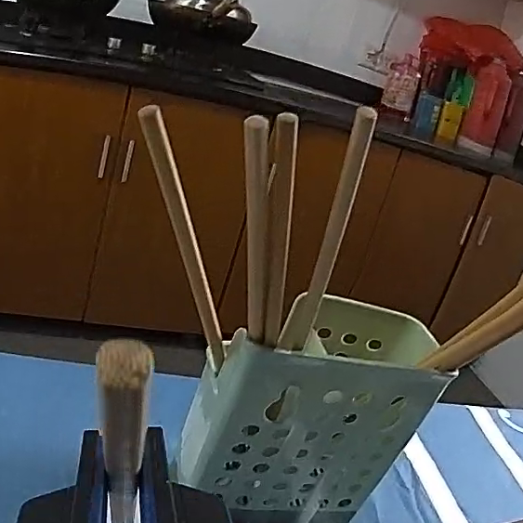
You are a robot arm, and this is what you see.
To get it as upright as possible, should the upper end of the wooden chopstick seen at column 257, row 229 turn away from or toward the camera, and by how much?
turn it 27 degrees away from the camera

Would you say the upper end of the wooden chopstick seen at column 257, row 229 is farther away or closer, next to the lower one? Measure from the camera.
closer

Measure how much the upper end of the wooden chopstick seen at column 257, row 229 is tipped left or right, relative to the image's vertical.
0 degrees

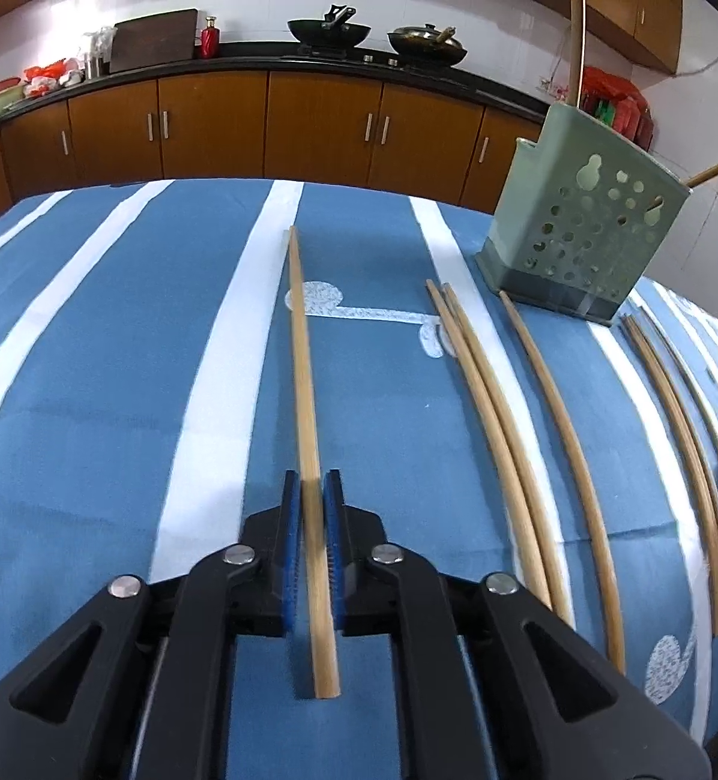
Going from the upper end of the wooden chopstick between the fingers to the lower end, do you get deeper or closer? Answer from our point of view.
closer

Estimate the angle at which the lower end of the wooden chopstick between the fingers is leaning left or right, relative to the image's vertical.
4 degrees right

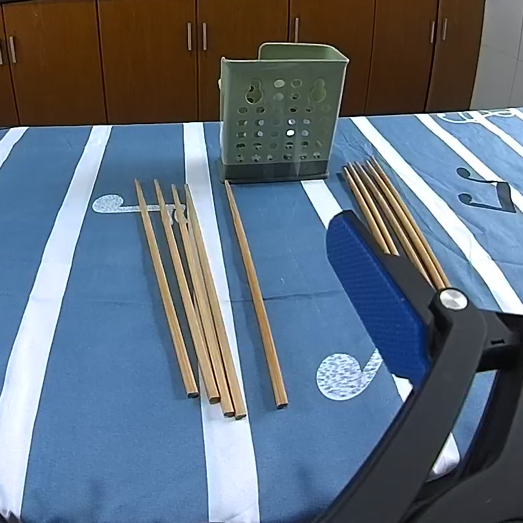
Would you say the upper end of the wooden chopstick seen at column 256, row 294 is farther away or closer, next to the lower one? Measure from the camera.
farther away

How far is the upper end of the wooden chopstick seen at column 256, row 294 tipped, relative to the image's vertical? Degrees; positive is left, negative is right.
14

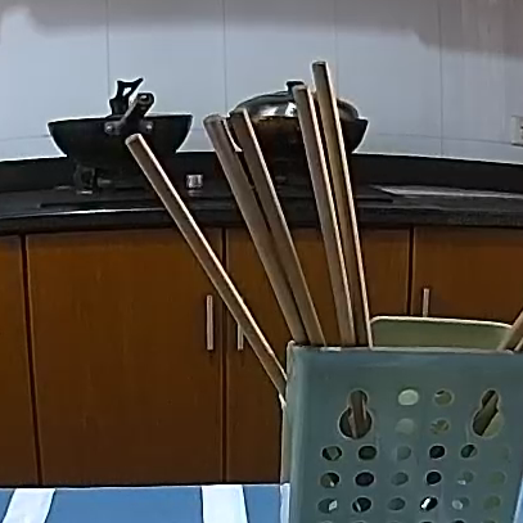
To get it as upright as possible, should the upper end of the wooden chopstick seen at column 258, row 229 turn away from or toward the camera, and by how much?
turn it 25 degrees away from the camera

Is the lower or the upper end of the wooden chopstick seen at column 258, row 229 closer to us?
the upper end

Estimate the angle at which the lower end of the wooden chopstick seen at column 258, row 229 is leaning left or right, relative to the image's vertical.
22 degrees right

